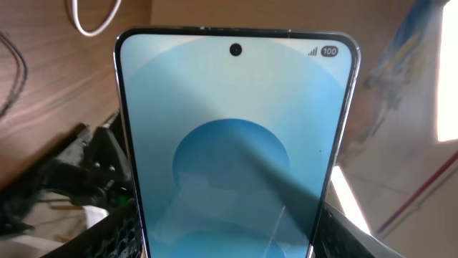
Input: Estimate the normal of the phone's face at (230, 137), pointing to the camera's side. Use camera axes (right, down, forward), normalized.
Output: x=-0.03, y=0.36, z=-0.93
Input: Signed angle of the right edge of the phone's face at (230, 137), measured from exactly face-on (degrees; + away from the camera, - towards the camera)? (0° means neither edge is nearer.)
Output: -2
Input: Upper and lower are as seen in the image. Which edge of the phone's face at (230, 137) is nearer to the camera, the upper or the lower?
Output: The upper edge.
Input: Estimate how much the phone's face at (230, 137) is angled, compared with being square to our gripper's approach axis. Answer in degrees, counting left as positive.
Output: 2
